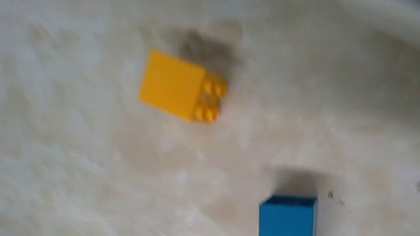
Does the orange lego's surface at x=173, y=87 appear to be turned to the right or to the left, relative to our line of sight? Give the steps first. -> Normal (right, down, forward): [-0.41, -0.04, -0.91]
Result: to the left
